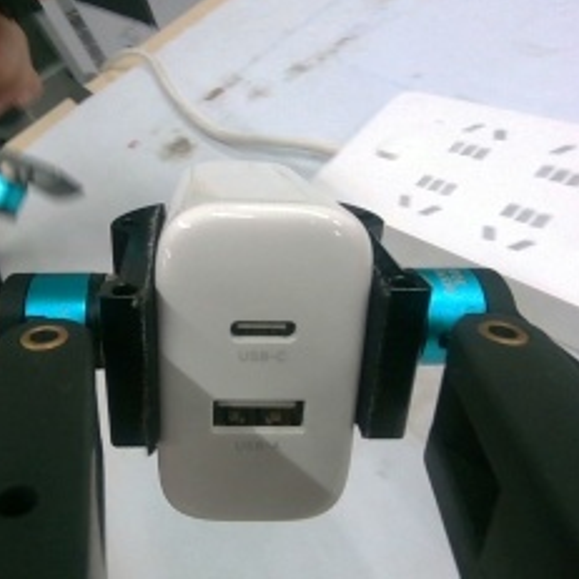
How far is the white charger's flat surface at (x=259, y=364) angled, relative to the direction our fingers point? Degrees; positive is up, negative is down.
2

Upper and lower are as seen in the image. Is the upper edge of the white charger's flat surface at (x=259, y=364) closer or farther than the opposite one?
closer

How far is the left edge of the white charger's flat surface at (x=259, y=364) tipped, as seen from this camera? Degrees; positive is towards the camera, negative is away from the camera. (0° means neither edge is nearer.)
5

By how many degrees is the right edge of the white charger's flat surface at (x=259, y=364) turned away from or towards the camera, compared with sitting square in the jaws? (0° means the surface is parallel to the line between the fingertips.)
towards by 2 degrees

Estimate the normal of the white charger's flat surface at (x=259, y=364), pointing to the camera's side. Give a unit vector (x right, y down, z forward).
x=0.13, y=0.29, z=-0.95

